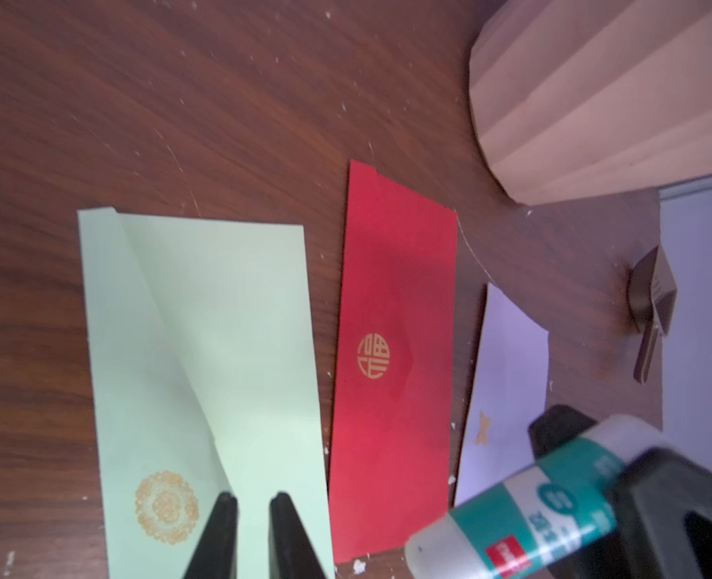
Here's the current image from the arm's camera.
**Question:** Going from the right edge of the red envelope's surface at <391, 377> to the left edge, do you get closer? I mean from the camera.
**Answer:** Yes

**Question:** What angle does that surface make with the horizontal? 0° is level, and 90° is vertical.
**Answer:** 0 degrees

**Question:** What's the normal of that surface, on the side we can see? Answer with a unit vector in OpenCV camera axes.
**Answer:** x=0.72, y=-0.08, z=-0.69

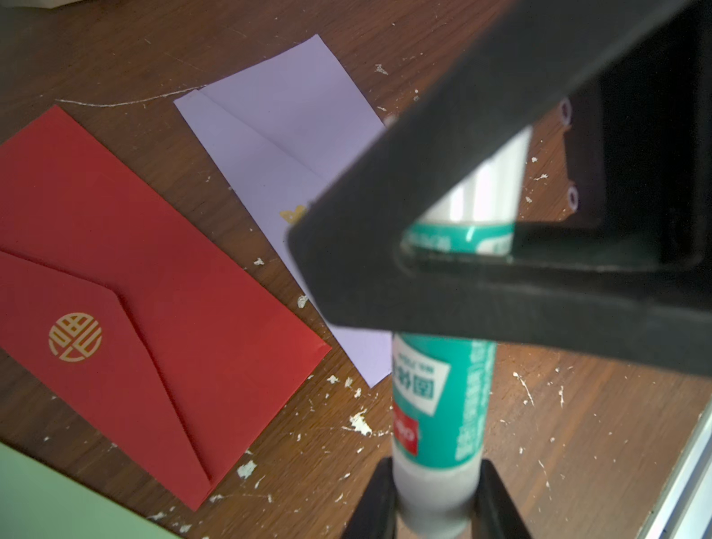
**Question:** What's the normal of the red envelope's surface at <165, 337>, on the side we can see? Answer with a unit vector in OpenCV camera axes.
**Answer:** x=-0.03, y=-0.22, z=-0.97

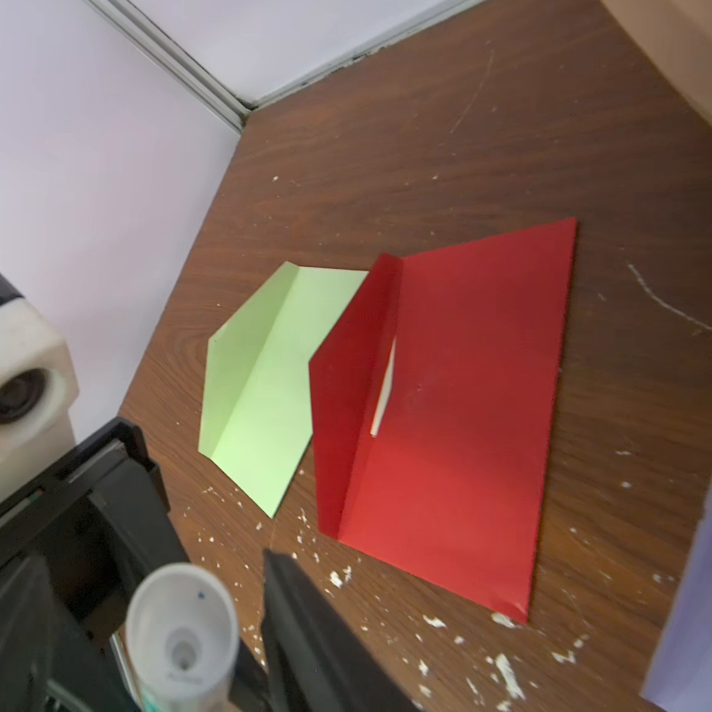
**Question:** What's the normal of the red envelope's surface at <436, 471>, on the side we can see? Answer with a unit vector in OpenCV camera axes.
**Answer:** x=-0.57, y=-0.38, z=-0.73

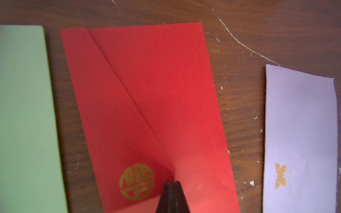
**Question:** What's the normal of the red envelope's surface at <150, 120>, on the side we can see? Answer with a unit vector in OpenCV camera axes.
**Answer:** x=0.24, y=-0.12, z=-0.96

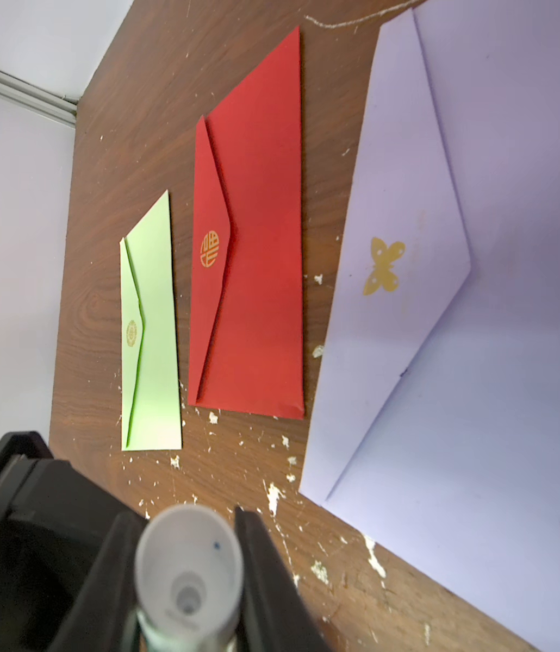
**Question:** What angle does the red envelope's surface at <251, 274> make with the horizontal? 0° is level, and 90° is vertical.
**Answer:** 1 degree

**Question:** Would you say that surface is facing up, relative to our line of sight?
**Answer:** Yes

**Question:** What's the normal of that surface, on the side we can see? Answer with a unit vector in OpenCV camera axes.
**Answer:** x=-0.65, y=-0.13, z=-0.75

